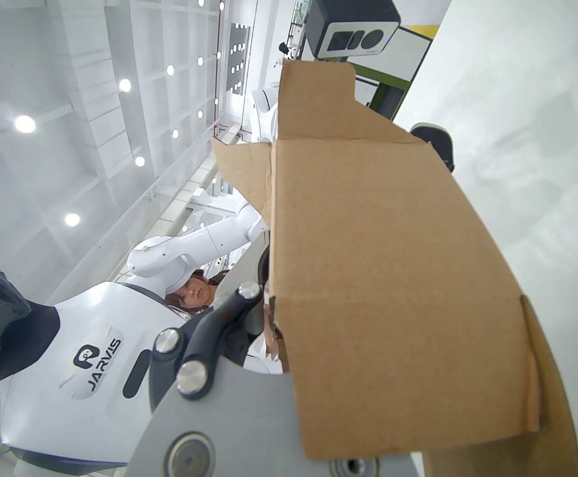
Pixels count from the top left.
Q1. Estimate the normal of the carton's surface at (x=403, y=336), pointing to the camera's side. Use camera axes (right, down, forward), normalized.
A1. (0.02, -0.43, -0.90)

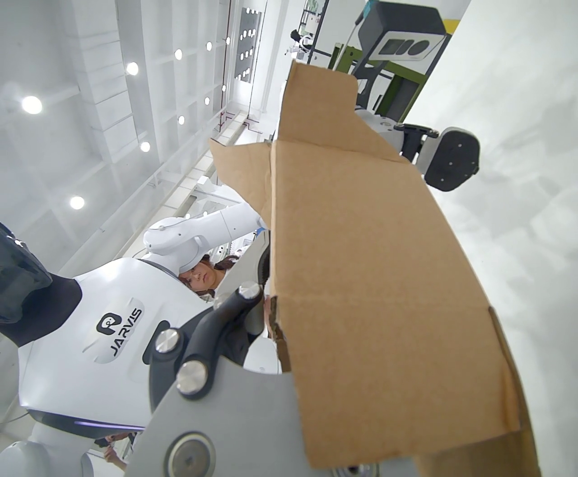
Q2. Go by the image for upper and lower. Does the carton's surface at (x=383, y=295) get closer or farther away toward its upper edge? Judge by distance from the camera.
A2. farther away

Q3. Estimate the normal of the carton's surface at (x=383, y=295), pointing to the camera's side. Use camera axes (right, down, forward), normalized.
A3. (0.12, -0.51, -0.85)

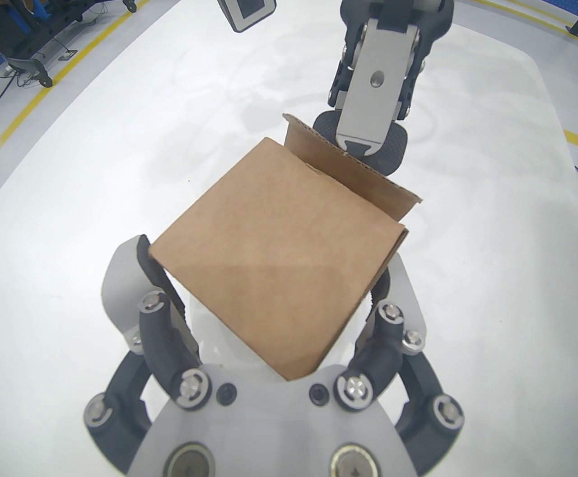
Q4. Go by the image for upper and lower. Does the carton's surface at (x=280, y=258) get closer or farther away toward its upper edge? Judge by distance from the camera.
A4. farther away

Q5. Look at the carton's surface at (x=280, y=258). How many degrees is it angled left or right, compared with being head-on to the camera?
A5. right by 3°

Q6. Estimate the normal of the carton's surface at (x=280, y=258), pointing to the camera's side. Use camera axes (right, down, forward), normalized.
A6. (0.09, -0.37, -0.92)

